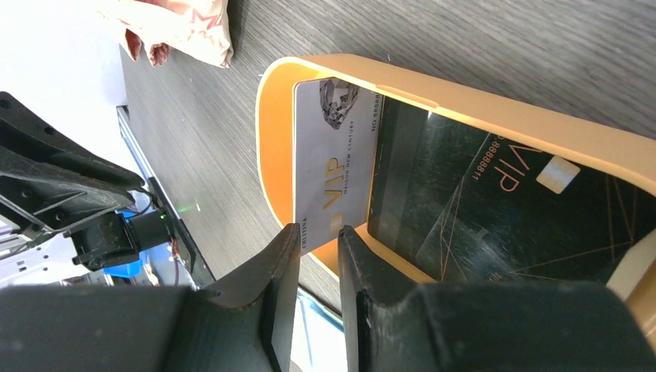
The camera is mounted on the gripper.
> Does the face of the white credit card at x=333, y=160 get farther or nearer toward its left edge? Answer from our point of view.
nearer
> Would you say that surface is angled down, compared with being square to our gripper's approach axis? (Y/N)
N
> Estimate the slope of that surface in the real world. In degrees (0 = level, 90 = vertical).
89°
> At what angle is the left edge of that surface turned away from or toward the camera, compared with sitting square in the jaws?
toward by 40°
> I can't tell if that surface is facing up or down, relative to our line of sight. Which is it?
down
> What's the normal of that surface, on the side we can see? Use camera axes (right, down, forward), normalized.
(0.65, 0.41, -0.64)
